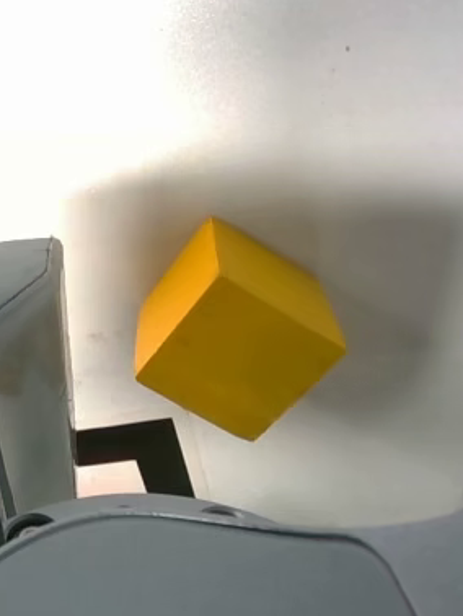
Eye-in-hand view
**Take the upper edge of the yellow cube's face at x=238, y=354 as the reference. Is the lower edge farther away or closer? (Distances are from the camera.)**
Farther away

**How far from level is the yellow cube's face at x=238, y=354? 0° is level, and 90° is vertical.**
1°

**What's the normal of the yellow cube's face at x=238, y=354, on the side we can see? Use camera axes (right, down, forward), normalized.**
(0.08, 0.50, -0.86)

